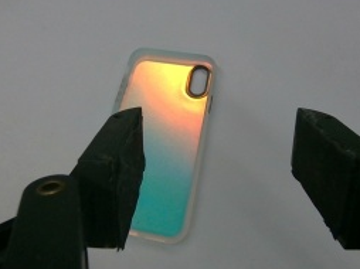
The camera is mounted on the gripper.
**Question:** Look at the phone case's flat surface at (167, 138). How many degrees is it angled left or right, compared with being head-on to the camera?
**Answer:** left by 5°

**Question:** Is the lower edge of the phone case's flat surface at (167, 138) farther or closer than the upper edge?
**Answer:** closer

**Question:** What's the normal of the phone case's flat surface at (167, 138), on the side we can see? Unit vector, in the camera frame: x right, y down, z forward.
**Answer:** [-0.05, -0.37, -0.93]

